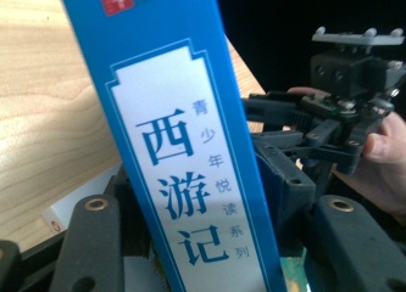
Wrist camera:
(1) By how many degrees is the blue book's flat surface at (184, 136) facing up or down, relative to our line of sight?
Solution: Down by 16 deg
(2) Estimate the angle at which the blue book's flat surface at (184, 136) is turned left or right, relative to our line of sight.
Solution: 0 deg
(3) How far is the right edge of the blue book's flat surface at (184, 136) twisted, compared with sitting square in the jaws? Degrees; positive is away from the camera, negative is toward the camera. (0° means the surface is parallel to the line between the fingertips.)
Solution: -2
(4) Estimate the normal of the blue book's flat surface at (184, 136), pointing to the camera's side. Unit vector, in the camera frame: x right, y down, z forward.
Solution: [0.07, 0.30, -0.95]
